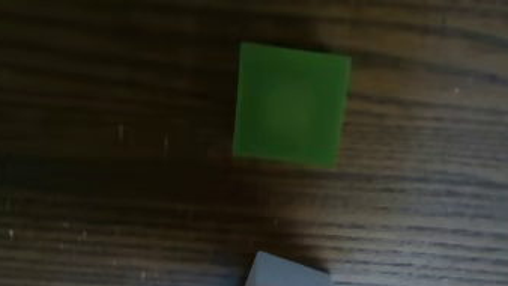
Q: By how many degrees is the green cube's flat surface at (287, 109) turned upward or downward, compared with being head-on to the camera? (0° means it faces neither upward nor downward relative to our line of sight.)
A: Down by 3°.
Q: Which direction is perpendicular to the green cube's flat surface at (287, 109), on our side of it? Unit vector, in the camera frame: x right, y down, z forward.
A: x=-0.02, y=0.11, z=-0.99
